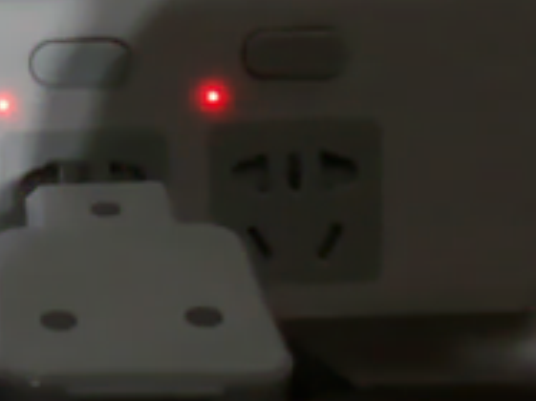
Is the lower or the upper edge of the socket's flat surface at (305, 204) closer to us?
Upper.

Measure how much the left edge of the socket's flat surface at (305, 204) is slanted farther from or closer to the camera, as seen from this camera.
17 deg closer.

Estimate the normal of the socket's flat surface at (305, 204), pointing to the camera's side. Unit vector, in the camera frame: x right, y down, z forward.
[0.26, 0.21, -0.94]

